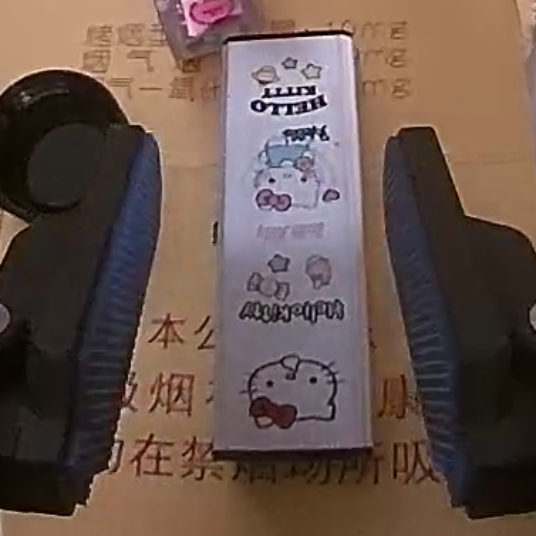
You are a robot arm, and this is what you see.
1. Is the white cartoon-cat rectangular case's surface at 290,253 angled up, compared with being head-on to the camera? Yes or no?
yes
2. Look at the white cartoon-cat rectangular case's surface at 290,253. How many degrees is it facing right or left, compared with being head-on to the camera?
8 deg left
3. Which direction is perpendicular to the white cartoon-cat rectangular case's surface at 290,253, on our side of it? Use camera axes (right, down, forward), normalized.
[-0.16, -0.28, -0.95]
